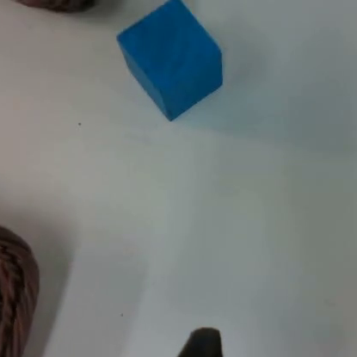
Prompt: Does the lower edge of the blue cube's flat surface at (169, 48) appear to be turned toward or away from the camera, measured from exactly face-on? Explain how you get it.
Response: Normal (right, down, forward): [-0.11, -0.26, -0.96]
Result: toward the camera

